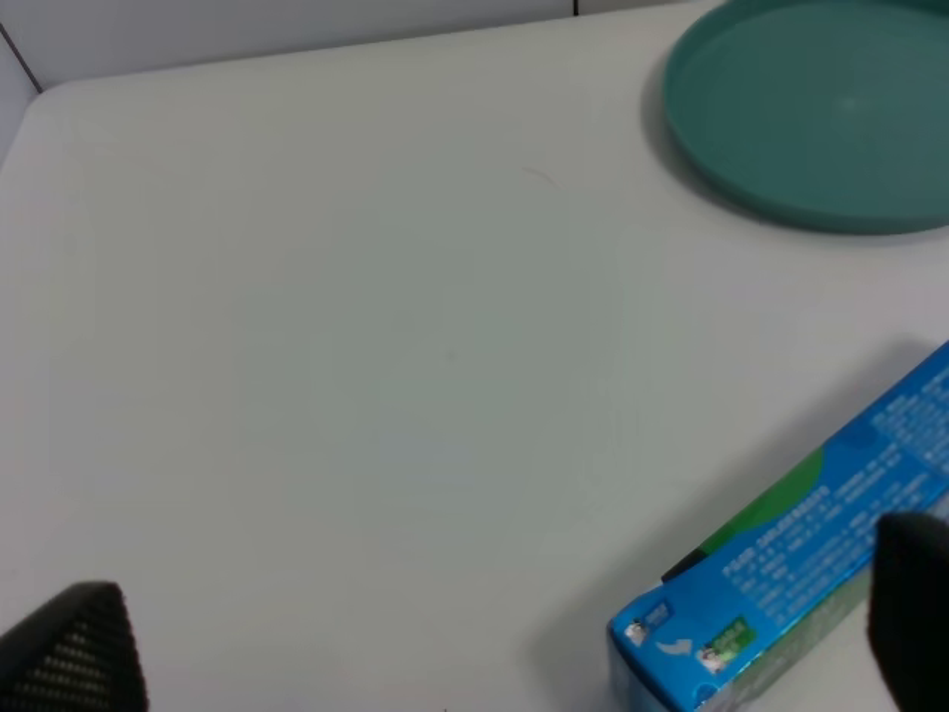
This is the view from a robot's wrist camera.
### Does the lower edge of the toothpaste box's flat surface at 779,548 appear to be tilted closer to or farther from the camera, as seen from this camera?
Closer to the camera.

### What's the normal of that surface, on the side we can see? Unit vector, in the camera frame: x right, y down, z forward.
(-0.10, -0.59, -0.80)

